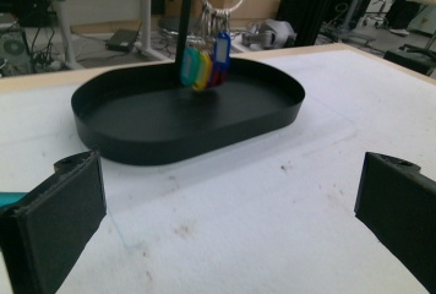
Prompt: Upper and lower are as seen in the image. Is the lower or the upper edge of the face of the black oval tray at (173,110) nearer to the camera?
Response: lower

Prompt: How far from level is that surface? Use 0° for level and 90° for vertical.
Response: 1 degree

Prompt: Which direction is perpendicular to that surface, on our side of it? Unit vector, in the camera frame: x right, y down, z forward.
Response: [0.17, -0.76, -0.63]

